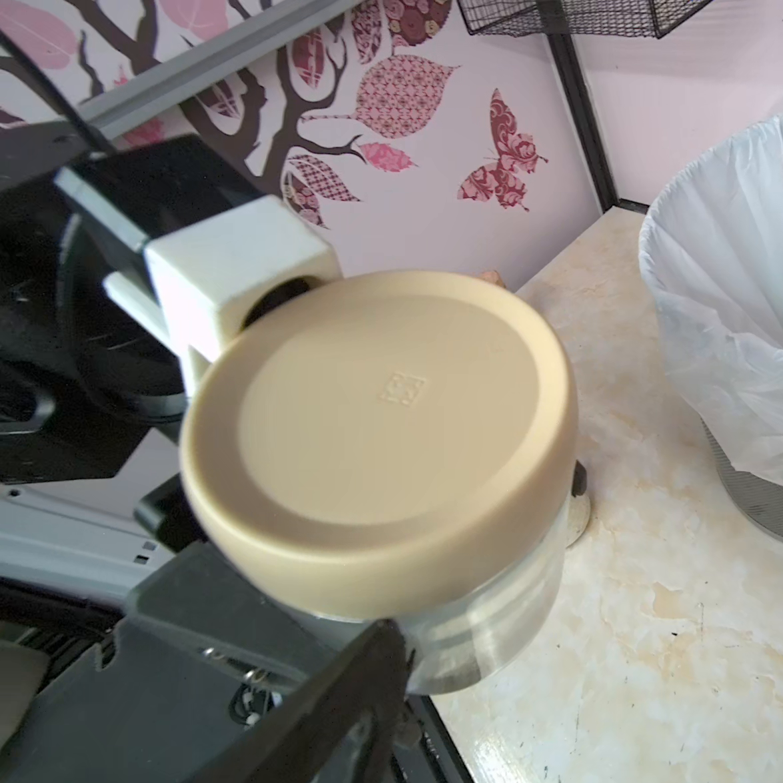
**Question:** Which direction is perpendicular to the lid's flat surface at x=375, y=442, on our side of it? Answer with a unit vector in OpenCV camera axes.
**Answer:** (-0.25, -0.61, -0.75)

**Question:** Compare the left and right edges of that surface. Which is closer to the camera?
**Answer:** right

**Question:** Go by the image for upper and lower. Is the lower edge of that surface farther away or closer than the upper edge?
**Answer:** closer

